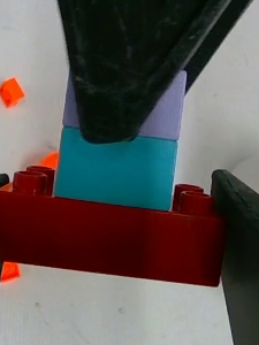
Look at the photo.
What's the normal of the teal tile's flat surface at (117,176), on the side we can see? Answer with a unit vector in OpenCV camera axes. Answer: x=0.02, y=0.15, z=-0.99
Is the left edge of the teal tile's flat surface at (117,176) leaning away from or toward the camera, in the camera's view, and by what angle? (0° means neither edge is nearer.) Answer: 0°
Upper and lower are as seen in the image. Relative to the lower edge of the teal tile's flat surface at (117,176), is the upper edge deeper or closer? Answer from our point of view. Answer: closer
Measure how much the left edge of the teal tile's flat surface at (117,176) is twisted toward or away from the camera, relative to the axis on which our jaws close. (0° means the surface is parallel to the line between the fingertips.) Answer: 1° toward
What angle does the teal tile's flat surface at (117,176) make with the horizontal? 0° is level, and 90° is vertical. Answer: 42°
